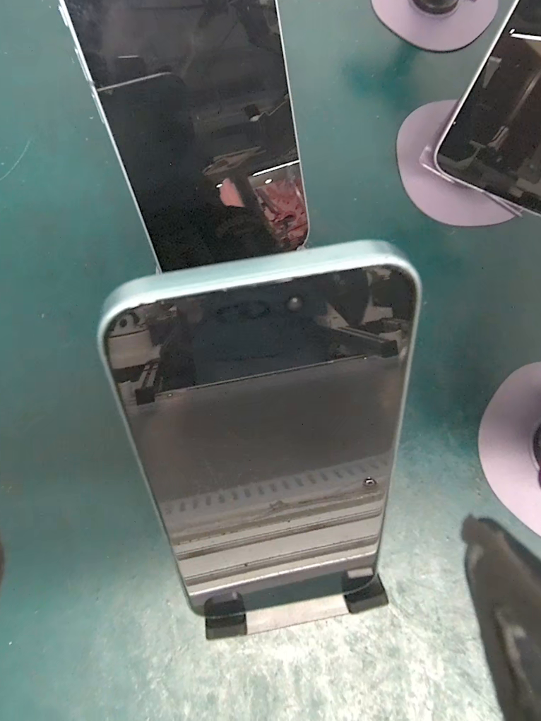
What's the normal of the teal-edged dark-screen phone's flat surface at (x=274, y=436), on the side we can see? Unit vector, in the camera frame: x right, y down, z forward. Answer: (0.19, 0.70, -0.69)
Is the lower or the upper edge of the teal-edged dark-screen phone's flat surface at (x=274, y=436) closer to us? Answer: upper
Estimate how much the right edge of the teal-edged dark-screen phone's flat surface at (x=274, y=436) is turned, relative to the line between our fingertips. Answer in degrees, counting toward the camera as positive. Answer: -6
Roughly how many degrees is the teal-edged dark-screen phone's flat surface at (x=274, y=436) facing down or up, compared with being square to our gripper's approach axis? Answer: down by 9°
